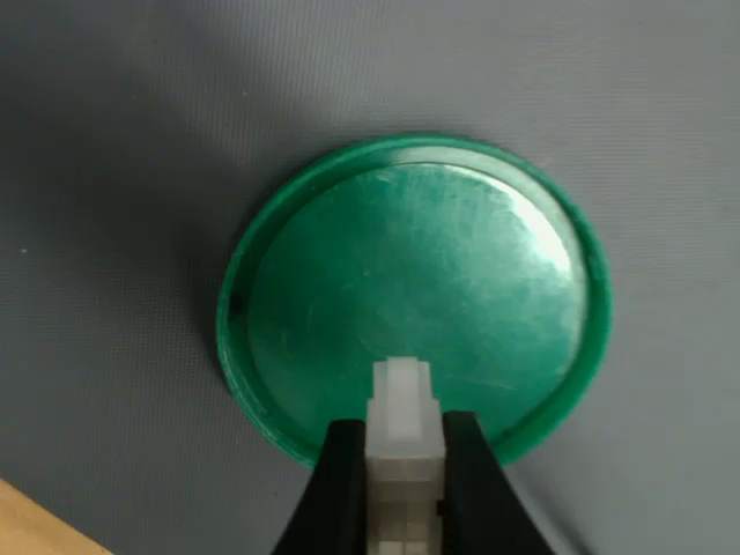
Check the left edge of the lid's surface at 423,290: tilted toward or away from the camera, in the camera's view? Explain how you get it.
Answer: Normal (right, down, forward): (0.08, 0.41, -0.91)
Result: toward the camera
